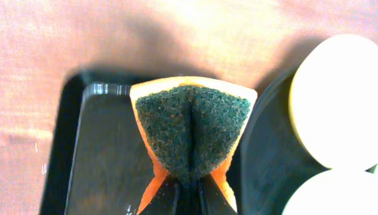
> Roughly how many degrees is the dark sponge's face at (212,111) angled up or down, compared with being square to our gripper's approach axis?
25° up
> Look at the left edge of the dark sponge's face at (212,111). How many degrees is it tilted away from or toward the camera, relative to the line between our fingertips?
4° toward
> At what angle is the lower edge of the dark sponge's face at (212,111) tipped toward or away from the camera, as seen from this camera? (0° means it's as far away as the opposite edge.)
2° away
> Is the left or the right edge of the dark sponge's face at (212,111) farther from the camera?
Right
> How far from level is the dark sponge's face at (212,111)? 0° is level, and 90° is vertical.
17°
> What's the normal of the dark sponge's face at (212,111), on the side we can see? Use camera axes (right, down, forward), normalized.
(0.07, 0.02, -1.00)
